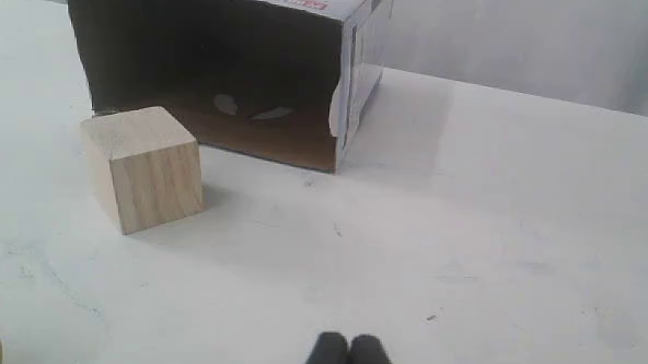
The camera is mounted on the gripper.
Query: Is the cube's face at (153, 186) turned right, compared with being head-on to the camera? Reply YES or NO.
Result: YES
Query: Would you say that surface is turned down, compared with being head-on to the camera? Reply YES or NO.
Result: YES
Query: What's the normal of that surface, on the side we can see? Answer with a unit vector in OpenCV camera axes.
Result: (0.58, 0.49, -0.65)
